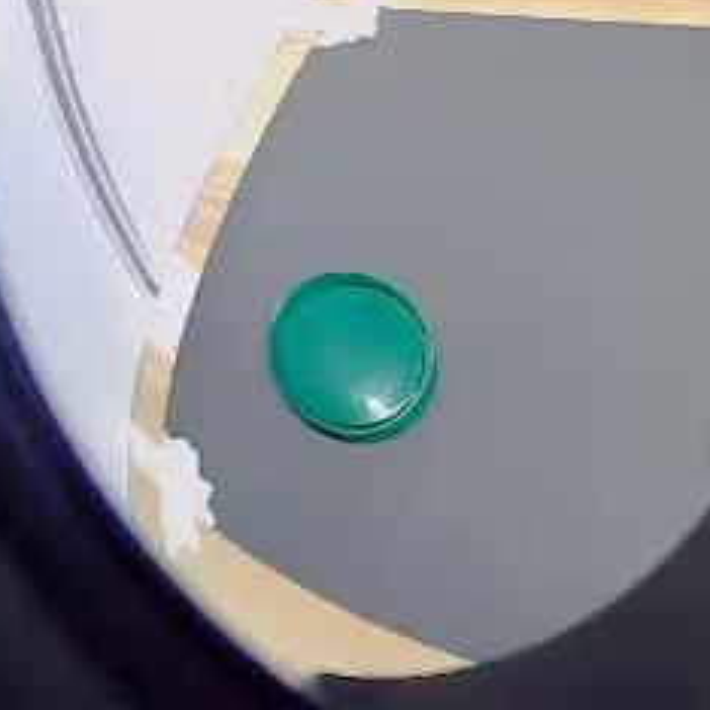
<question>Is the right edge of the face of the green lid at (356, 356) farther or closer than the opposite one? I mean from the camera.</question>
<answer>closer</answer>
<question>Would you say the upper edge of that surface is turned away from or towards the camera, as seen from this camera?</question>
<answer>away from the camera</answer>
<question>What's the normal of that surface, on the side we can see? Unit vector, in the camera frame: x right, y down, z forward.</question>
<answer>[-0.32, -0.53, -0.78]</answer>
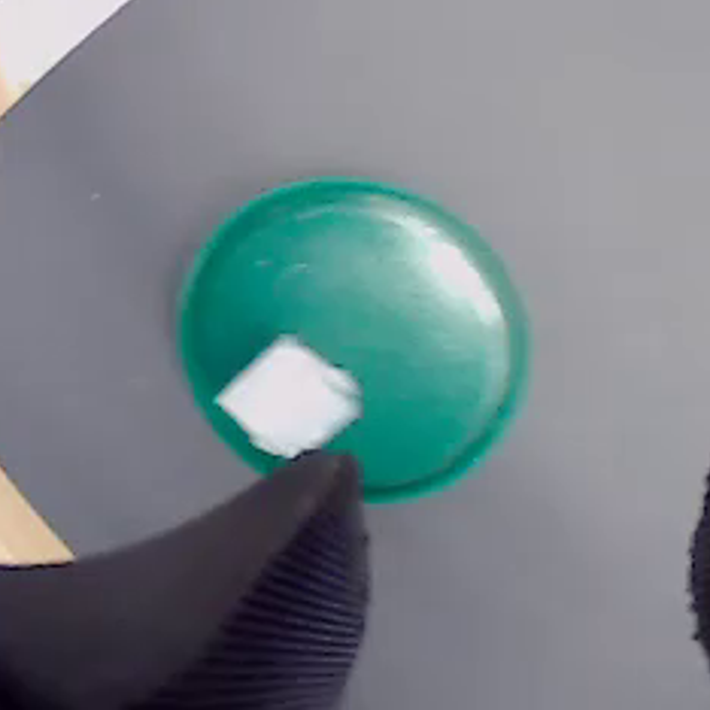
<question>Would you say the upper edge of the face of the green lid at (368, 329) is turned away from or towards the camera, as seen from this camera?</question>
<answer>towards the camera</answer>
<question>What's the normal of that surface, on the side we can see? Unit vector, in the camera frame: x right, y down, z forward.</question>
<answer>[-0.10, 0.20, -0.98]</answer>
